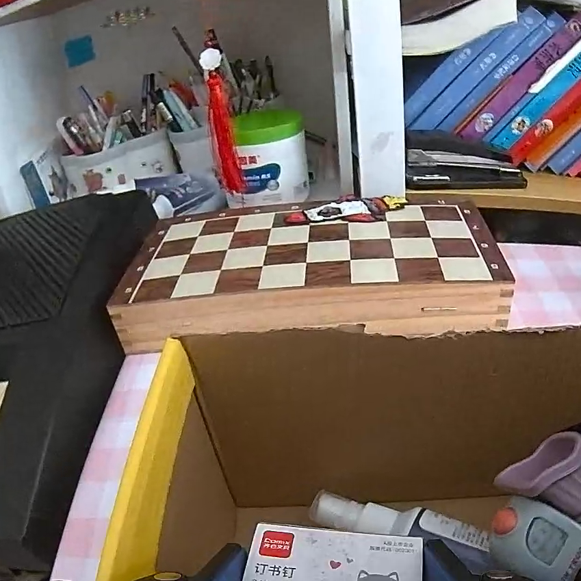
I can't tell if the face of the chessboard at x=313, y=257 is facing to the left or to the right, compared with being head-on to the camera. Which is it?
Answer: Left.
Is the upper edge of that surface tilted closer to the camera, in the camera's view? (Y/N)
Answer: N
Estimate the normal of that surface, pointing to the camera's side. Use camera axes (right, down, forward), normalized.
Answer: x=-0.12, y=-0.83, z=-0.55
